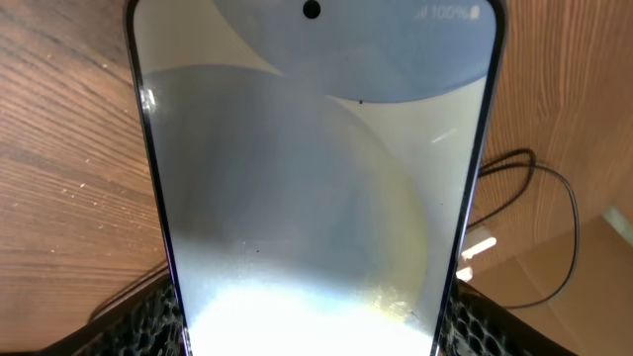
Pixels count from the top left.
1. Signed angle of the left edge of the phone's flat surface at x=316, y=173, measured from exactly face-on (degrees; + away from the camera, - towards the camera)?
3
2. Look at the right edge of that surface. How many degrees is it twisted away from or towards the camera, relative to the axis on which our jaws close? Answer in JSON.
{"direction": "towards", "degrees": 2}
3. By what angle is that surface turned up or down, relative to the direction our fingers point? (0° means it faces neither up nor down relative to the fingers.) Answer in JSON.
{"direction": "up", "degrees": 5}
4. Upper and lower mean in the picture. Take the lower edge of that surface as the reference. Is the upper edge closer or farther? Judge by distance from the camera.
Closer.
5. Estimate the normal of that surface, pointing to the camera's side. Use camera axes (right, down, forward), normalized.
x=-0.04, y=0.36, z=-0.93
